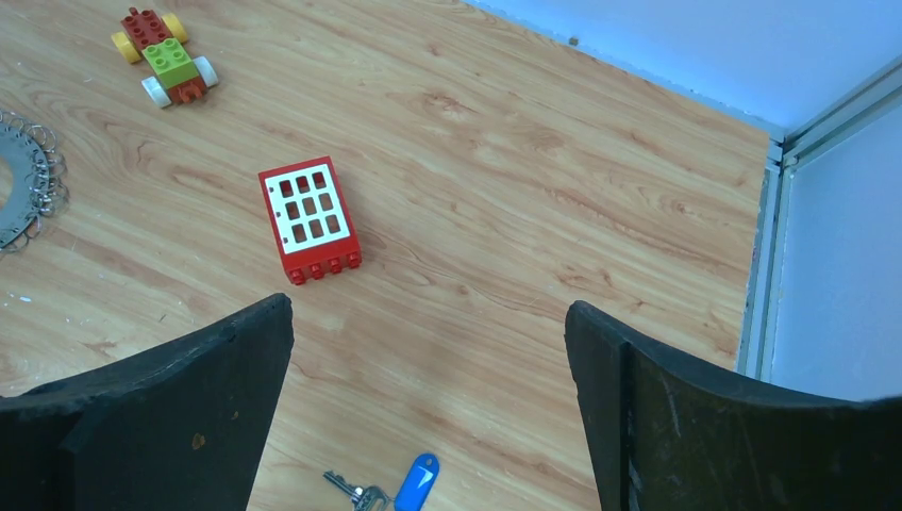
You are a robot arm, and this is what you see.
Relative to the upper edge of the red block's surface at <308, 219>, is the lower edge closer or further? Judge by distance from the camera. Closer
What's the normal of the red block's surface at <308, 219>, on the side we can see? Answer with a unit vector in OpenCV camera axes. x=0.14, y=-0.35, z=-0.93
